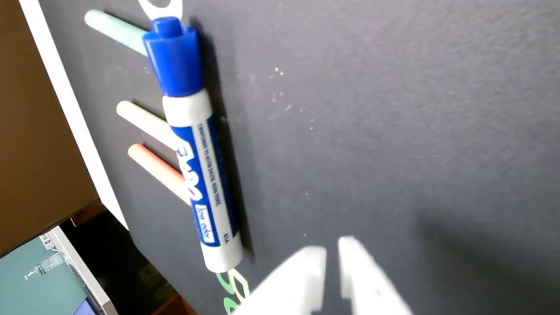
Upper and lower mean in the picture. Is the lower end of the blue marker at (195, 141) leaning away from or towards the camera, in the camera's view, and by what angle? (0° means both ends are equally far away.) Away from the camera by 33 deg
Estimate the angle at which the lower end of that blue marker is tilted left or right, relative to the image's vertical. Right by 14 deg
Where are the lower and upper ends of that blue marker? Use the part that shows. (228, 270) and (163, 17)
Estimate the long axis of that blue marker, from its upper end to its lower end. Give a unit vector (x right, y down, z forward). [0.12, 0.81, 0.57]
